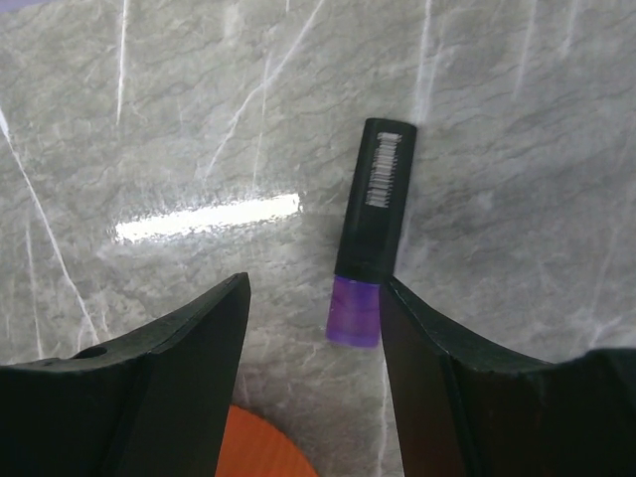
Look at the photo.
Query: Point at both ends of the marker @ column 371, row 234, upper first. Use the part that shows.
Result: column 398, row 121 and column 344, row 344
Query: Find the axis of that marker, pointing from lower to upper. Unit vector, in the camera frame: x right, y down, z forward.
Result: x=0.22, y=-0.97, z=-0.12
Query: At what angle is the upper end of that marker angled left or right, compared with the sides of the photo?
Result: 14 deg right
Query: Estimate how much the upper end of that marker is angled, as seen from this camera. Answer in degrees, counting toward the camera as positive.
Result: 5
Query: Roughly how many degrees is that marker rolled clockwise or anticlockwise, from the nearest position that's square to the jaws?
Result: 17 deg clockwise
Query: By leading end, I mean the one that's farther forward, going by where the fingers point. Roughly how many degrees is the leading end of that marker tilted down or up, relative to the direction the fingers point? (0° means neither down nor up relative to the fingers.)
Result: 46 deg up
